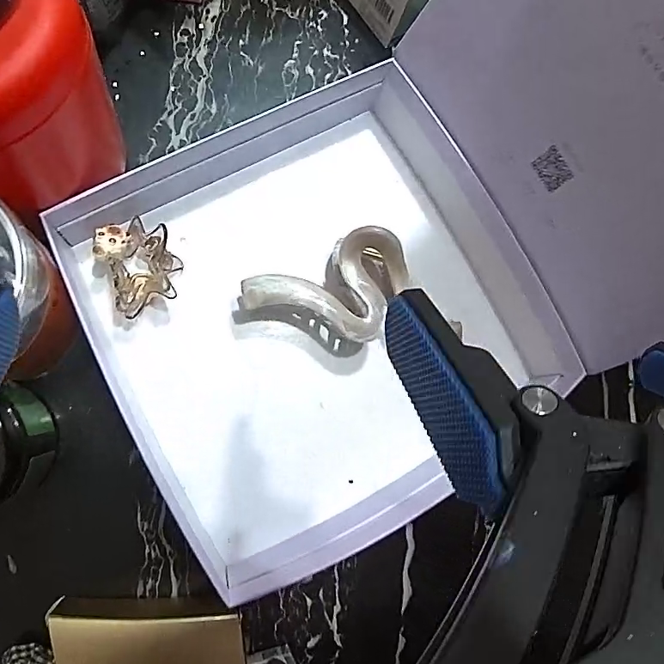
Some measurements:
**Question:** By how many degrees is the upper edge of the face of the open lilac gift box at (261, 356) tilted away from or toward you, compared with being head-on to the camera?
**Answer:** Away by 3 degrees.

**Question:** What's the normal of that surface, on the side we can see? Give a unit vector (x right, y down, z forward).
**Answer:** [0.22, -0.09, -0.97]

